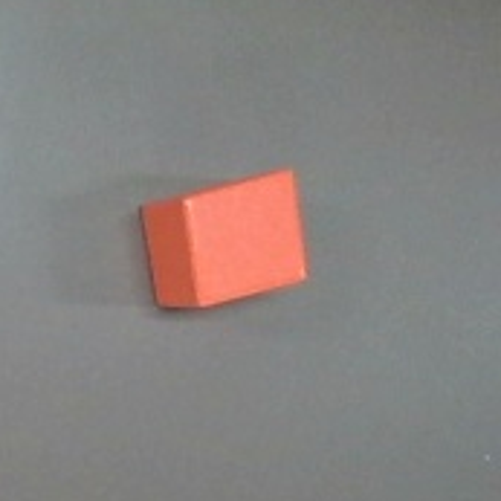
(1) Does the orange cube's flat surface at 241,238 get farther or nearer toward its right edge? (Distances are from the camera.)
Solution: Farther.
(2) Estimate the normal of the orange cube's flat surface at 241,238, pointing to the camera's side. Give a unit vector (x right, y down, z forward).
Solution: x=0.46, y=-0.01, z=-0.89
